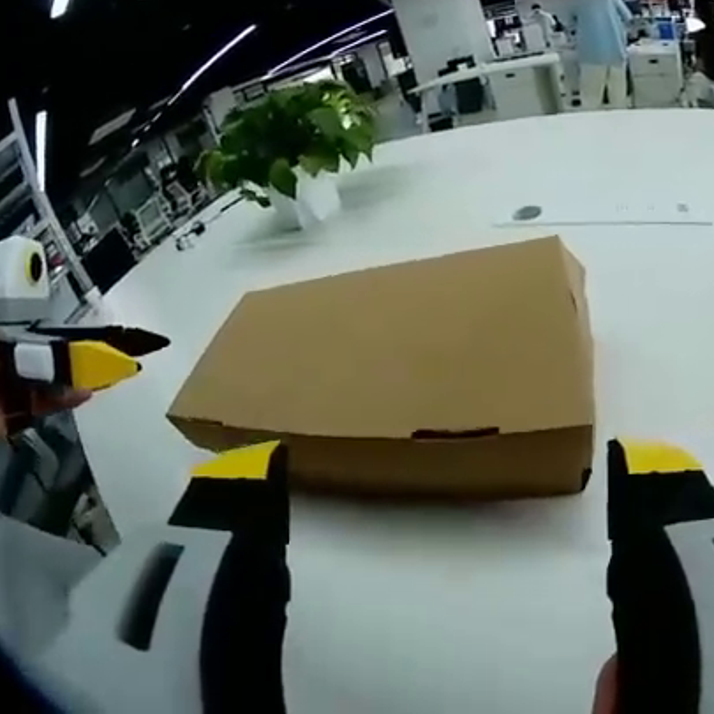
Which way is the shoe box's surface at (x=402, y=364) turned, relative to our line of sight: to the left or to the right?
To the left
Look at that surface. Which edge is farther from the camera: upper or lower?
The upper edge
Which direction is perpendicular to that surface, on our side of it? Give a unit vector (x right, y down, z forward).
x=-0.43, y=-0.66, z=-0.61
